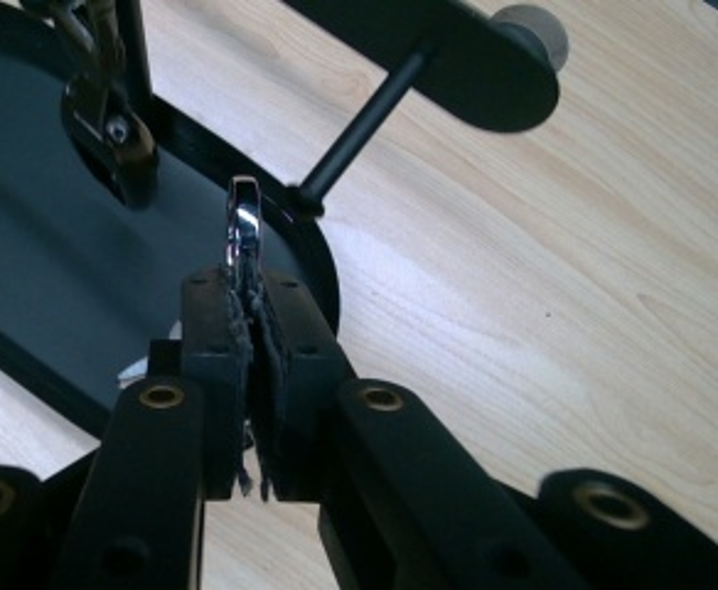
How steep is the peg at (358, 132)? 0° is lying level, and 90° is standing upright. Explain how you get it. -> Ends: upper (429, 44); lower (297, 209)
Axis, lower to upper (right, down, forward): x=0.56, y=-0.77, z=0.32
Up: x=0.31, y=-0.12, z=-0.94
Result: 2 degrees
